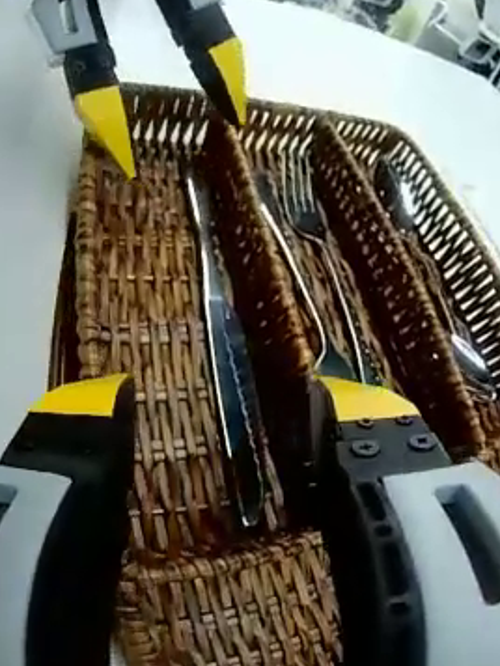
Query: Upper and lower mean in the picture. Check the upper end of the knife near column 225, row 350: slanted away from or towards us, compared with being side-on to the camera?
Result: away from us
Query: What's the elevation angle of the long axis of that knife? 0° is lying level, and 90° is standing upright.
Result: 0°
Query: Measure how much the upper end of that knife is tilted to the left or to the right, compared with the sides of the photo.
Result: to the left by 10°
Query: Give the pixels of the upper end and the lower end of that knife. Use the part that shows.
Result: column 193, row 171 and column 259, row 524
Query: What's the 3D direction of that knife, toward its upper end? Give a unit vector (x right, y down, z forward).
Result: x=-0.20, y=-0.91, z=0.37
